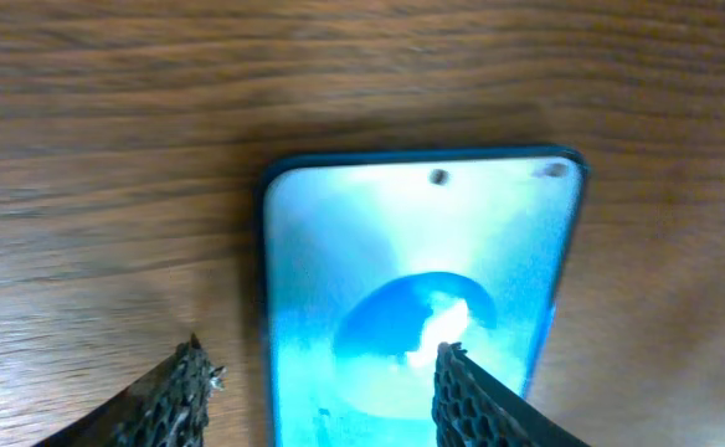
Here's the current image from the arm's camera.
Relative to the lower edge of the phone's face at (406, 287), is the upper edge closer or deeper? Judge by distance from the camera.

closer

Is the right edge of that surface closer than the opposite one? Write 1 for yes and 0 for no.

0

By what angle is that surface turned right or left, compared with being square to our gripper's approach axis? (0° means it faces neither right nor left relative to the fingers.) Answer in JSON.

{"direction": "right", "degrees": 13}

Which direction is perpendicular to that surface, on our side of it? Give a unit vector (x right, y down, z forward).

(0.29, 0.39, -0.87)

